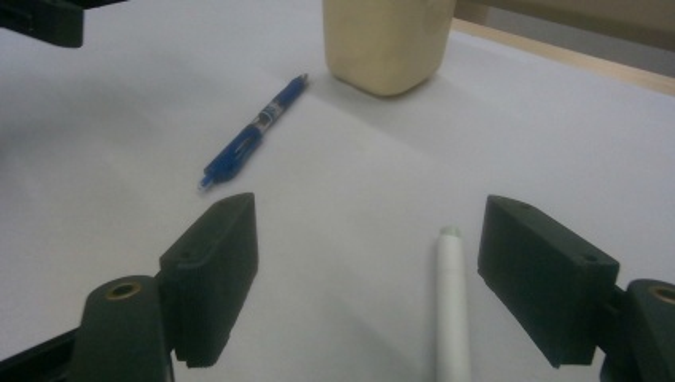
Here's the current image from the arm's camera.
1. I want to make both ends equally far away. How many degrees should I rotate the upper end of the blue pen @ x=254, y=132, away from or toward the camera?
turn it toward the camera by 44°
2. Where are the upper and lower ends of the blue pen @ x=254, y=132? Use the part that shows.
x=305, y=74 and x=203, y=191
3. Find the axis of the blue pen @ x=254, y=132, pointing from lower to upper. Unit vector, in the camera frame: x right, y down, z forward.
[0.33, -0.67, 0.66]
